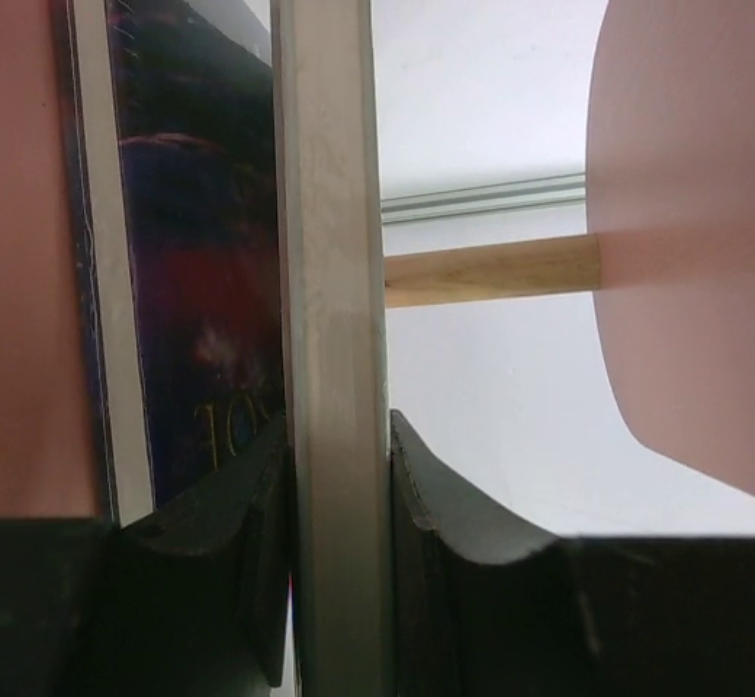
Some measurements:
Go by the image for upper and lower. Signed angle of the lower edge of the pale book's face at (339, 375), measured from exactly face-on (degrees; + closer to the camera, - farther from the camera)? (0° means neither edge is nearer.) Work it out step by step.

Normal (right, down, forward): [0.15, -0.05, -0.99]
Result: 0

